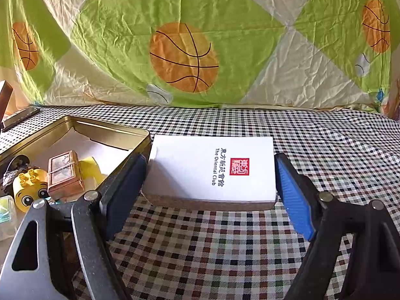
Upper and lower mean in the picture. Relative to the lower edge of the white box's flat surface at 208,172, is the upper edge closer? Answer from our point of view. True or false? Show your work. Normal (right, down, forward): (-0.13, -0.46, -0.88)
Result: False.
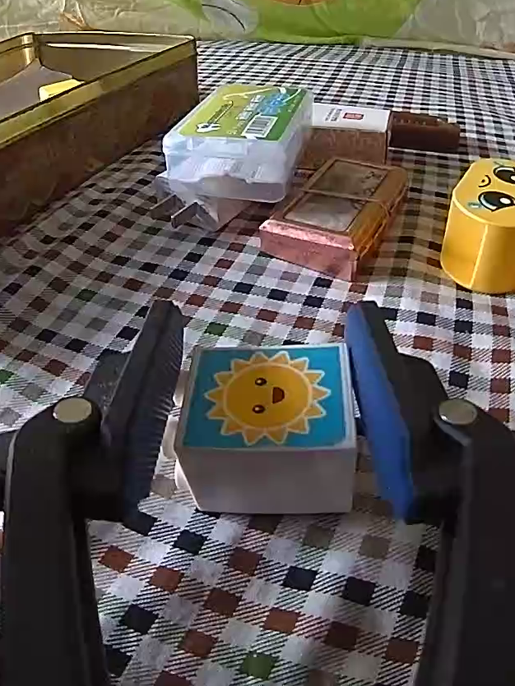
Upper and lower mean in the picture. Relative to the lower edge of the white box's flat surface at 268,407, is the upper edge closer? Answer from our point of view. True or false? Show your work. Normal (right, down, forward): (-0.07, -0.57, -0.82)
Result: False.
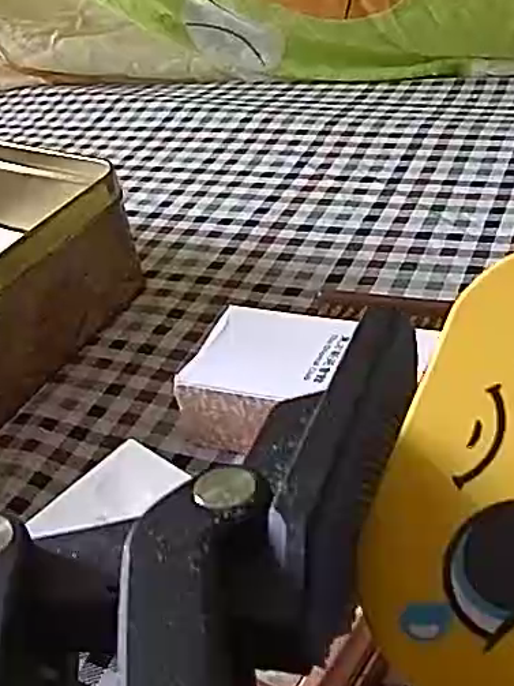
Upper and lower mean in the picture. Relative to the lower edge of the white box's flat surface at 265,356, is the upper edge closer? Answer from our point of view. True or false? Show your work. Normal (right, down, forward): (-0.22, -0.78, -0.59)
Result: False.
